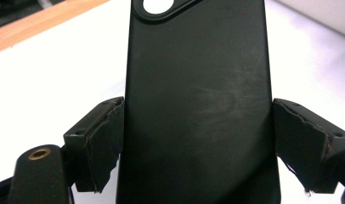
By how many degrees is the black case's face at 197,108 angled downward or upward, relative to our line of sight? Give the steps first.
Normal (right, down, forward): [-0.06, -0.18, -0.98]
Result: 8 deg upward.

